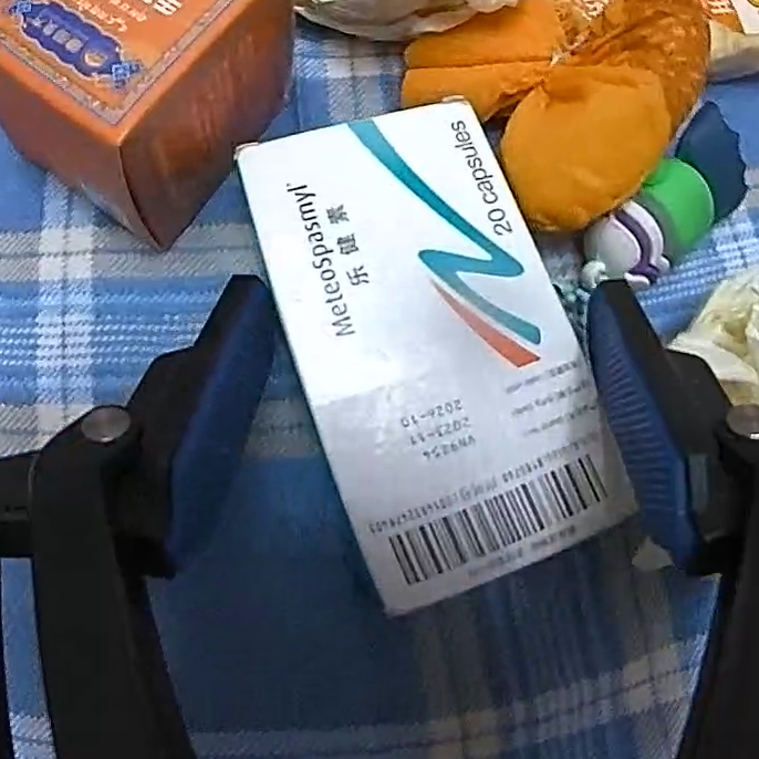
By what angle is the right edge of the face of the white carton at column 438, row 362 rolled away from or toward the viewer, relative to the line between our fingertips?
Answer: away by 9 degrees
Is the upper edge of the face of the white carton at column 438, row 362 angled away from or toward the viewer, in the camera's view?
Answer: away
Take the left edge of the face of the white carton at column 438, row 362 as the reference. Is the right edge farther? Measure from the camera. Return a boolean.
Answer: true
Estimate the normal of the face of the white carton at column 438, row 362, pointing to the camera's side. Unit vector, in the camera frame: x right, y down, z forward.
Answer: [0.09, -0.19, -0.98]
